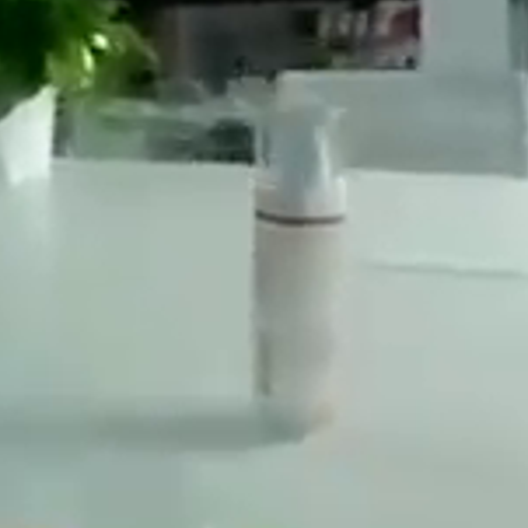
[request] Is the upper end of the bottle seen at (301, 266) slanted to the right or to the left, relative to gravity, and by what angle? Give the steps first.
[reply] Ends: upper (304, 96); lower (293, 435)
Axis, lower to upper (right, down, forward): (0.02, -0.98, -0.19)
Up: (0.02, -0.97, -0.23)
Result: 0 deg
